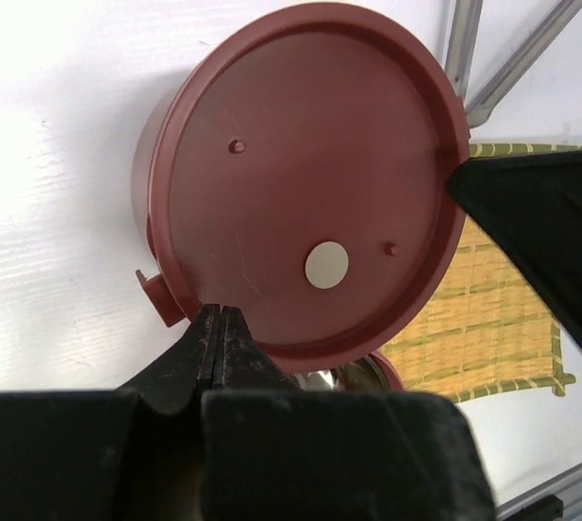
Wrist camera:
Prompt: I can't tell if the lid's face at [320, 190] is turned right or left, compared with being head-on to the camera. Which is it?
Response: right

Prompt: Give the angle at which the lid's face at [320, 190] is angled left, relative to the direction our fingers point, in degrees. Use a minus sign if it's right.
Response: -25

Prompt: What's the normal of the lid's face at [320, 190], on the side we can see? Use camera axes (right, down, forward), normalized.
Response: [0.46, 0.25, -0.85]

